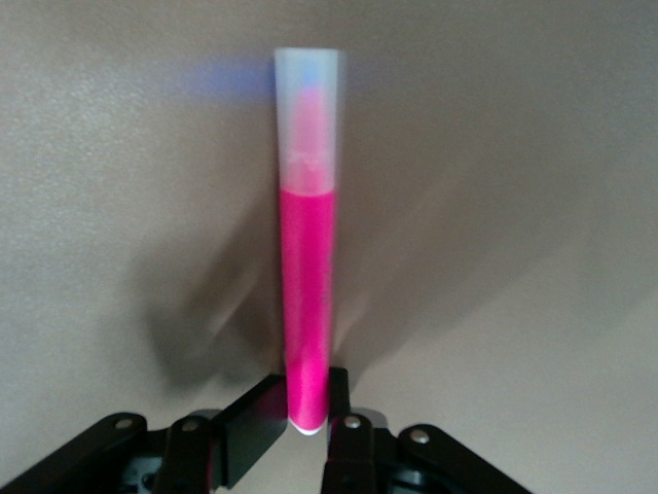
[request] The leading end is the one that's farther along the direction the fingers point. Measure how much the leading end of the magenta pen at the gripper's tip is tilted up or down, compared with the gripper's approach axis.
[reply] 73 degrees down
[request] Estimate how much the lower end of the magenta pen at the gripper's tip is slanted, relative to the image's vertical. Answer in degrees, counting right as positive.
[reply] -1
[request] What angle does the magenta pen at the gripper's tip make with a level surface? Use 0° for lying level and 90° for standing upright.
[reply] 3 degrees
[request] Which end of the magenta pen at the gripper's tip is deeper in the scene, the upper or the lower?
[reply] lower
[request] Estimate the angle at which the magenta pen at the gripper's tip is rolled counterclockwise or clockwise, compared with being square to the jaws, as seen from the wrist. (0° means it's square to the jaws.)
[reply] 3 degrees clockwise
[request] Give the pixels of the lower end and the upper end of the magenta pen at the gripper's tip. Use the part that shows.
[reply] column 303, row 434 and column 311, row 49
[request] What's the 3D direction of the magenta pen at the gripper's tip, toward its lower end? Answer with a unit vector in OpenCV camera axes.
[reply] x=-0.04, y=0.92, z=0.39
